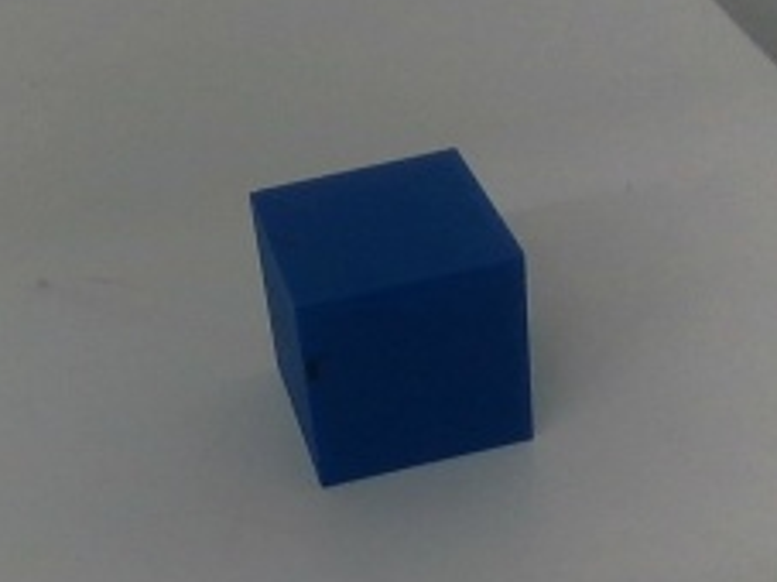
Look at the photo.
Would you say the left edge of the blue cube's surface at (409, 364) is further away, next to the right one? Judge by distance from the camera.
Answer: No.
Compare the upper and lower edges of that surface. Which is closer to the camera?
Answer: Upper.
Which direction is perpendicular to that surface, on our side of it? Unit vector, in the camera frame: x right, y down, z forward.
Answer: x=0.23, y=0.55, z=-0.80
